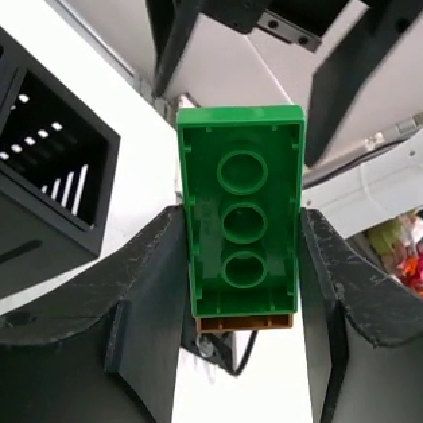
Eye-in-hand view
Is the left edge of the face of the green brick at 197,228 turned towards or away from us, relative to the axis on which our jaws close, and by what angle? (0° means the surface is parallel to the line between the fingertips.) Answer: 3° towards us
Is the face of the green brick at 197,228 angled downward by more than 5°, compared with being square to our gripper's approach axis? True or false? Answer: false
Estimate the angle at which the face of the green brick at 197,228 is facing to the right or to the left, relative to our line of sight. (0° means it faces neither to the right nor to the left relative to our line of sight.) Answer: 4° to the left
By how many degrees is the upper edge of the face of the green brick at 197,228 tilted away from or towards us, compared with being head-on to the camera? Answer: 37° towards us
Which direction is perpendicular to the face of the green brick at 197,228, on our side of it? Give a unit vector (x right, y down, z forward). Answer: x=-0.03, y=0.58, z=-0.81
